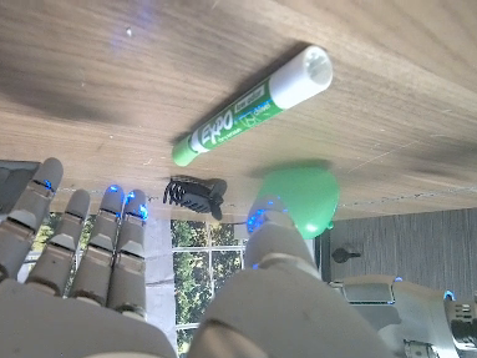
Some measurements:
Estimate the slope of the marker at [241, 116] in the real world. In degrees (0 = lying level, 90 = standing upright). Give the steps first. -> Ends: right [330, 61]; left [172, 158]
Axis, left to right (right, down, forward): x=0.66, y=-0.19, z=-0.73
Up: x=0.04, y=0.97, z=-0.24
Result: 1°.
